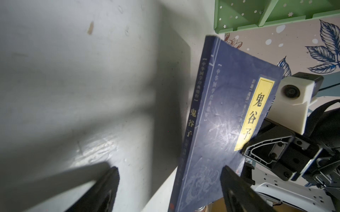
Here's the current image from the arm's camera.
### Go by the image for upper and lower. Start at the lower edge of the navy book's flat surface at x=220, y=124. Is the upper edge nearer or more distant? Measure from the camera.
nearer

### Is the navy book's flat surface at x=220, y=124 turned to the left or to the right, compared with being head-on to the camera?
right

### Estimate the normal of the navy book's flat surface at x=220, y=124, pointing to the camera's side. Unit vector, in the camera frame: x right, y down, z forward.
x=0.50, y=0.31, z=-0.80

